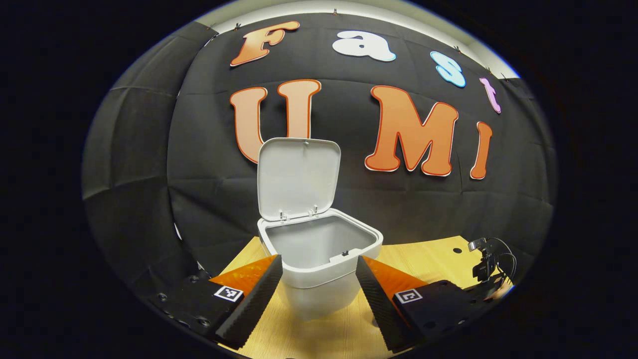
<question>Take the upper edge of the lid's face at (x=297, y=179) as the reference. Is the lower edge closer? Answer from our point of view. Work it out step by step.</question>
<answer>Normal (right, down, forward): (0.55, 0.27, -0.79)
Result: No</answer>
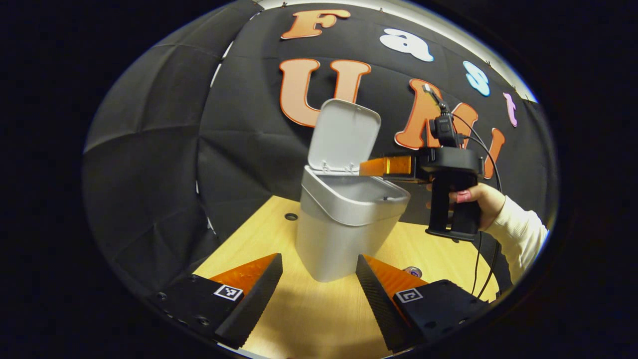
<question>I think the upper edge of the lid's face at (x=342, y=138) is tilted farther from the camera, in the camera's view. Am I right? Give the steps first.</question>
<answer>Normal (right, down, forward): (0.46, 0.46, -0.76)
Result: No</answer>
